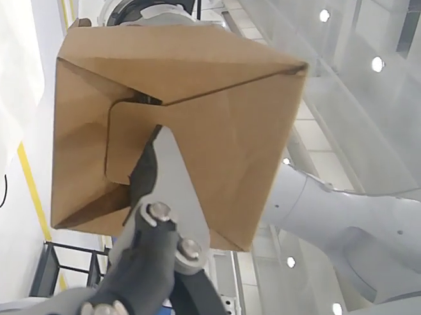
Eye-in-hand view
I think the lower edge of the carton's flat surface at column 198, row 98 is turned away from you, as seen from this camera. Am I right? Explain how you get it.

Normal (right, down, forward): [0.18, 0.50, -0.84]
Result: yes

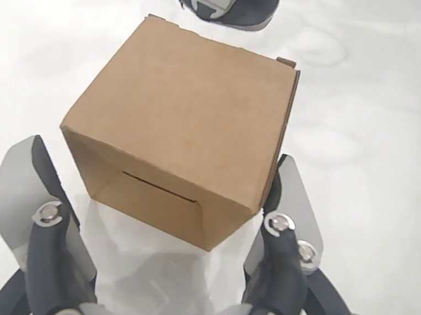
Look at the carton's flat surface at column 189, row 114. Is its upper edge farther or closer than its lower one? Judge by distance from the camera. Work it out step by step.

Normal (right, down, forward): [0.21, -0.50, -0.84]
Result: farther

